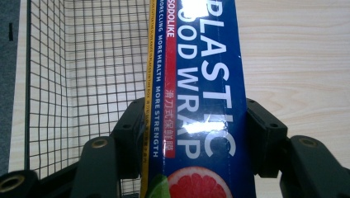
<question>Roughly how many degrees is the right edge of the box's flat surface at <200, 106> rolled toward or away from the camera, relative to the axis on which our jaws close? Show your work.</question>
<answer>Normal (right, down, forward): [0.15, -0.30, -0.94]
Line between the fingertips: [1.00, 0.00, 0.00]
Result: Away by 9 degrees</answer>
